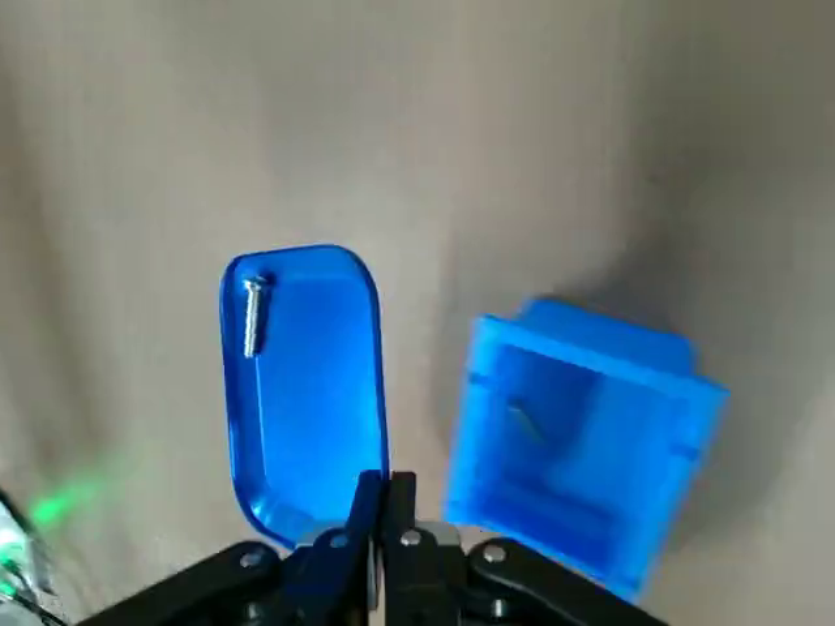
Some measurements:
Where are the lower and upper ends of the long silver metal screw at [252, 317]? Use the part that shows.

[249, 358] and [255, 276]

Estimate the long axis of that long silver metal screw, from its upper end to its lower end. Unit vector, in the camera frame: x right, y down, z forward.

x=-0.17, y=0.94, z=0.30

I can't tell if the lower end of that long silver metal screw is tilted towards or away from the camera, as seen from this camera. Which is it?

away

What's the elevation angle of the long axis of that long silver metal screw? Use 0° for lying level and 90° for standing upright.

7°

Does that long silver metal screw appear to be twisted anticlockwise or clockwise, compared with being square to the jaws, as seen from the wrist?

clockwise

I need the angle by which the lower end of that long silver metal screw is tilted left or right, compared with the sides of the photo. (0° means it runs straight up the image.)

left by 4°

